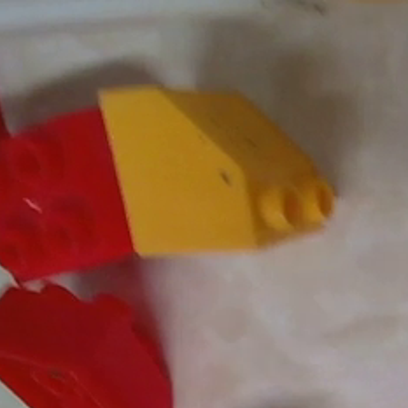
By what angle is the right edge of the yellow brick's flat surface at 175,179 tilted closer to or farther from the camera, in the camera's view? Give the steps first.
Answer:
Normal (right, down, forward): x=-0.56, y=0.11, z=-0.82
Result: 36 degrees closer.
